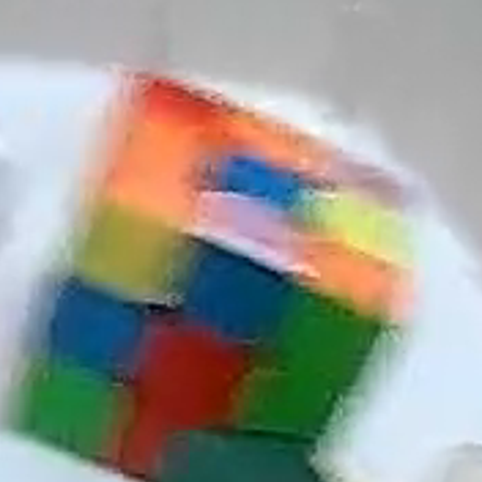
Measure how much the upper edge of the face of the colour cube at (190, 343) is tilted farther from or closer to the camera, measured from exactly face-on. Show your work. Normal (right, down, forward): (-0.11, 0.46, -0.88)
Result: closer by 31 degrees
